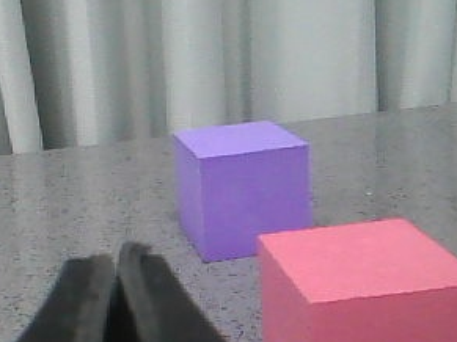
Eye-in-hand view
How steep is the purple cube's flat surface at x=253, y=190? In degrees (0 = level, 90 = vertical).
90°

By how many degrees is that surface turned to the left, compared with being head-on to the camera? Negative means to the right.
-19

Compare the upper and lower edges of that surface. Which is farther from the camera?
Lower

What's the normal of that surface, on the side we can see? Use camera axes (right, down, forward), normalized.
x=0.28, y=0.28, z=-0.92

